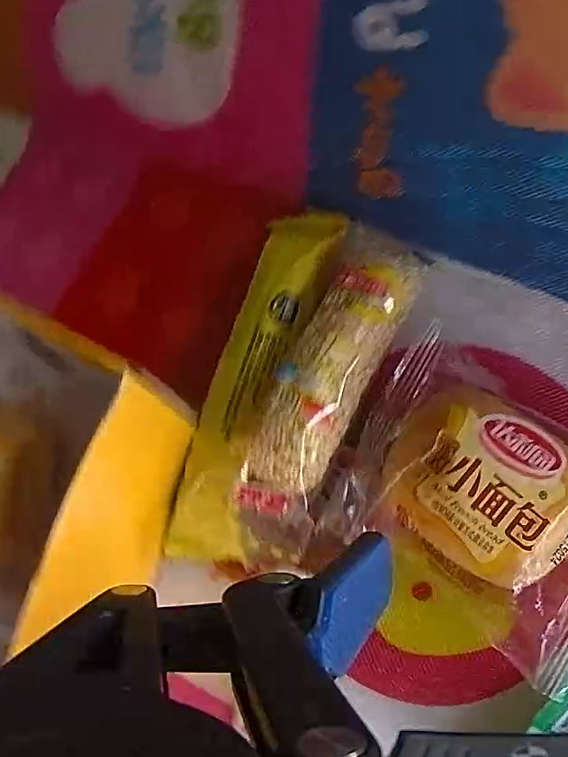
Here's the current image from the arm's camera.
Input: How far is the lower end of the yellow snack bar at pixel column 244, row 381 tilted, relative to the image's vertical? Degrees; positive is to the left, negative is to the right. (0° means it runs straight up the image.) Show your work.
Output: Ends: lower column 185, row 561; upper column 318, row 205
Result: 20
